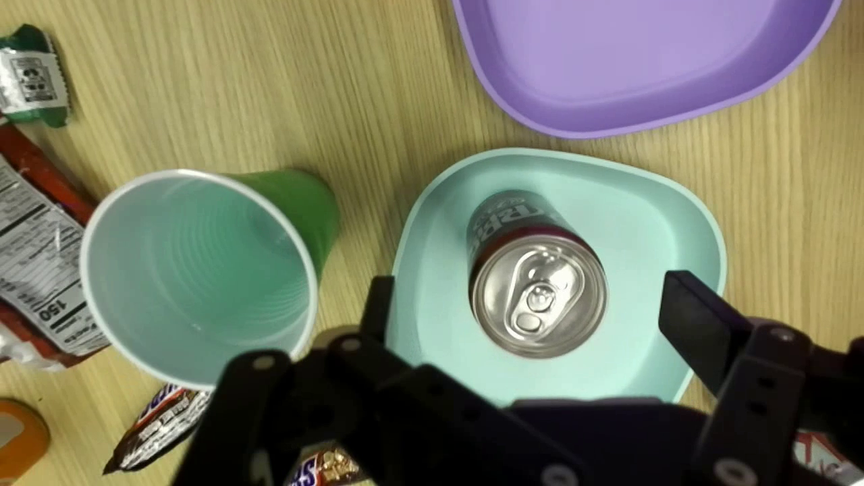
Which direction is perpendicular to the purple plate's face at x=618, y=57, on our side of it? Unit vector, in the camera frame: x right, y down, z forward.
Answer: [-0.04, 0.29, -0.95]
